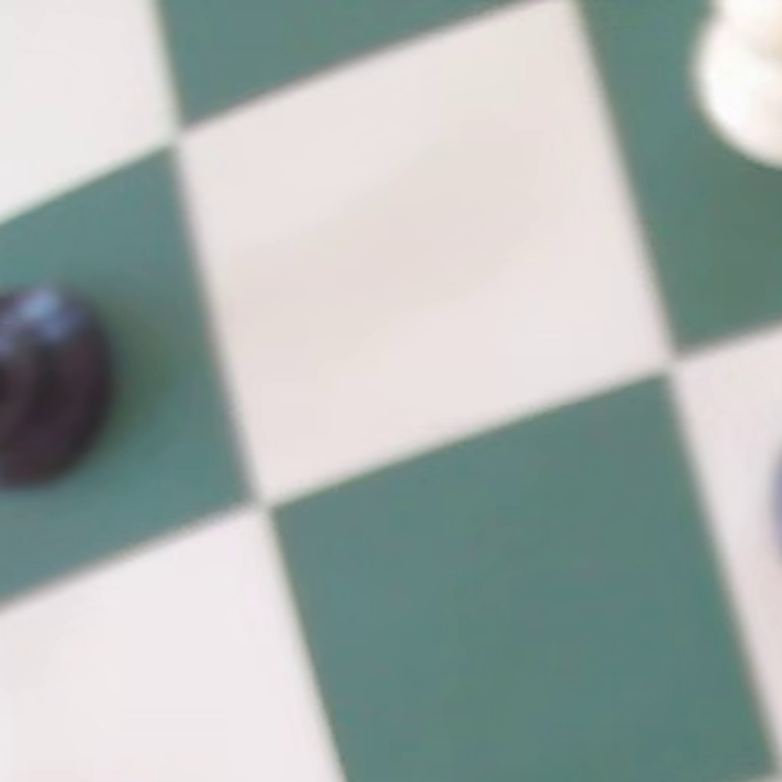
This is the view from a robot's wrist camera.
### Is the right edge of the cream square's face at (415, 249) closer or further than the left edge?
closer

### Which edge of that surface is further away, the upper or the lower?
upper

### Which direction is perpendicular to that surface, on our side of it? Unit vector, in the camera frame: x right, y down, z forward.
x=-0.26, y=-0.10, z=-0.96

